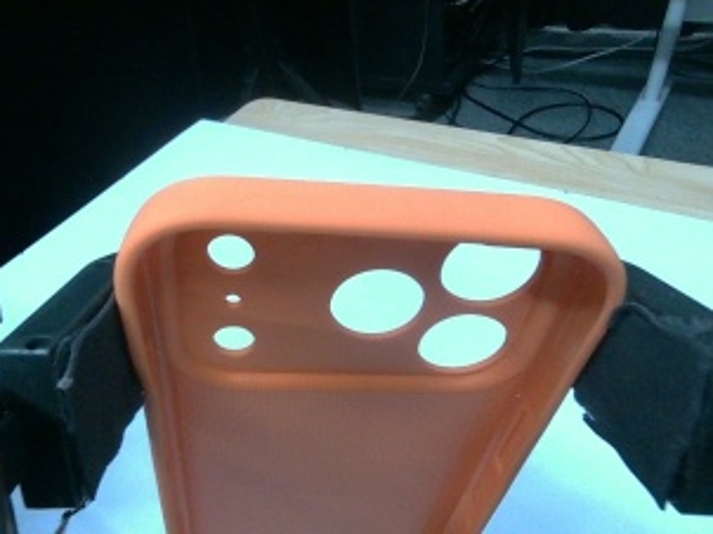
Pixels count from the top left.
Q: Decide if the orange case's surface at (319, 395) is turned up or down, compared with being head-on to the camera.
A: Down
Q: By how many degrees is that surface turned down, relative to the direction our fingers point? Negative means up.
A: 13
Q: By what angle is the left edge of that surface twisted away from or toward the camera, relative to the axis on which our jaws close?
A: 0°
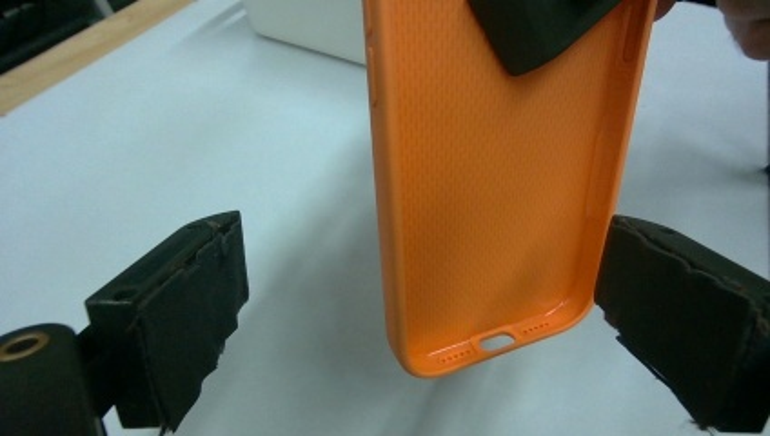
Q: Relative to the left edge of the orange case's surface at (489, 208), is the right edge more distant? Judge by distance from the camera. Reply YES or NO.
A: YES
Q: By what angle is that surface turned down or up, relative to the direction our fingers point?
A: 3° down
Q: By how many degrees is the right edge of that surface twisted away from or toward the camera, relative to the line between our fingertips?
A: 19° away from the camera
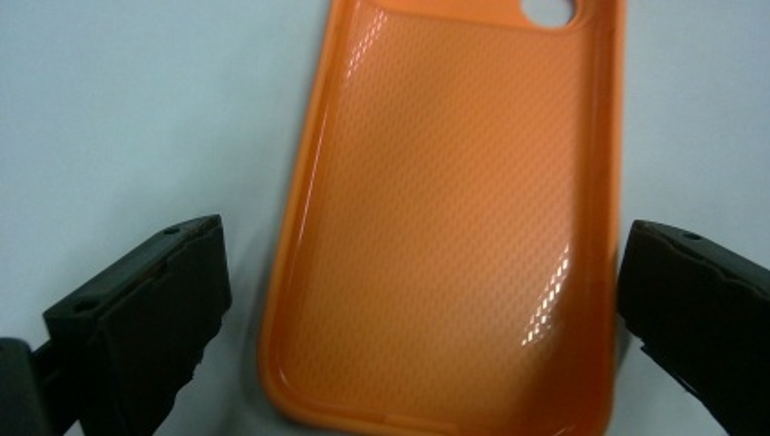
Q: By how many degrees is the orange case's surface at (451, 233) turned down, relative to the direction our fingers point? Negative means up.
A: -31
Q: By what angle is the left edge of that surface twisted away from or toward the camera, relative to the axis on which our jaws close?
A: 0°
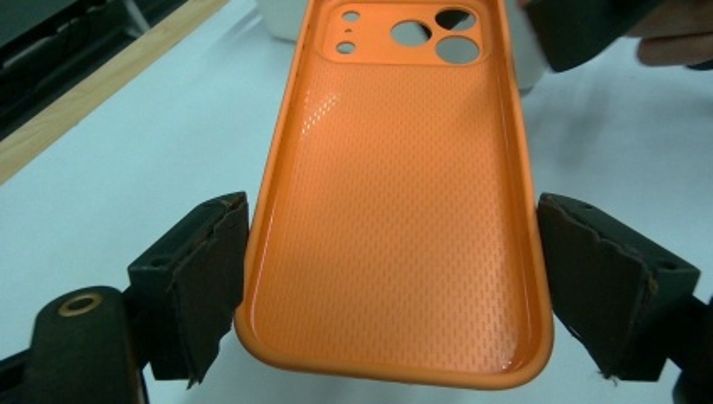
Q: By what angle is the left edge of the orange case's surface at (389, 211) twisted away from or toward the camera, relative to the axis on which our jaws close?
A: 1° away from the camera
